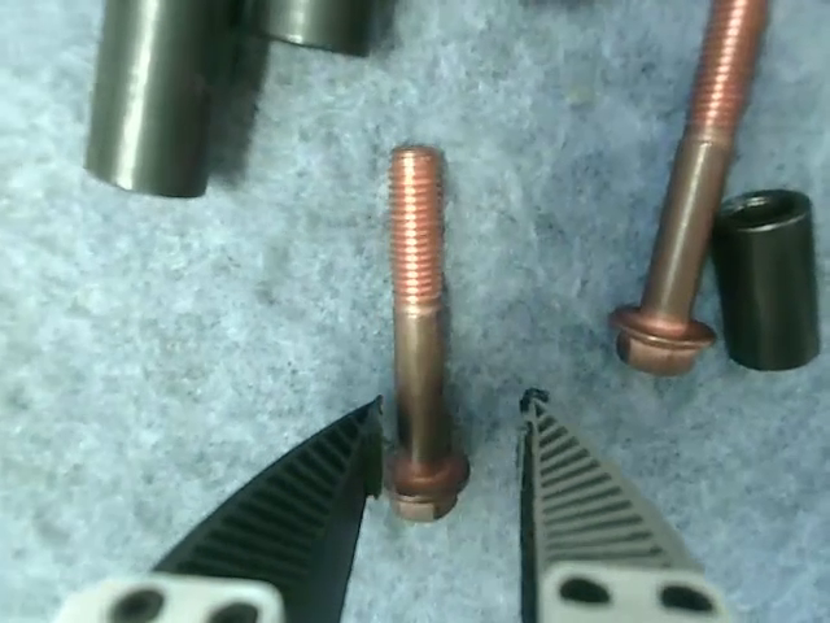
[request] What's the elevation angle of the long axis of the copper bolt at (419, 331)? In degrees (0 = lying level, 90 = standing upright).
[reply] 6°
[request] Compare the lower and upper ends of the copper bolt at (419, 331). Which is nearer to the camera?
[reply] the upper end
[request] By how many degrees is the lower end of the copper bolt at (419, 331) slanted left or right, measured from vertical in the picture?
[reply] right by 3°
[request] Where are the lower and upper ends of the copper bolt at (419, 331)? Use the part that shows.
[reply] (429, 520) and (410, 146)
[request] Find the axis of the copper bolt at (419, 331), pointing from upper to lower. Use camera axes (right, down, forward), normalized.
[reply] (0.05, 0.93, 0.36)
